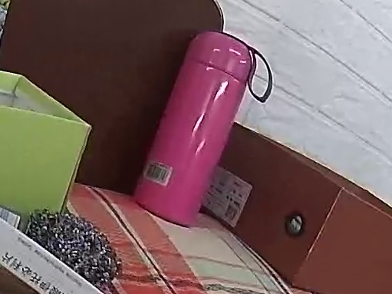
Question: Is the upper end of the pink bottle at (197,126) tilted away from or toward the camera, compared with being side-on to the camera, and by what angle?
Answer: 7° away from the camera

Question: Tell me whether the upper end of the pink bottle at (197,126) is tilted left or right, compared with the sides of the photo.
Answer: right

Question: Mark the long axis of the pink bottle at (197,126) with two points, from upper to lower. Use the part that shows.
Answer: (229,35) and (162,218)

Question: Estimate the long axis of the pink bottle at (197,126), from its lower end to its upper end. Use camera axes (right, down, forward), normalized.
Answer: (0.37, -0.93, 0.09)

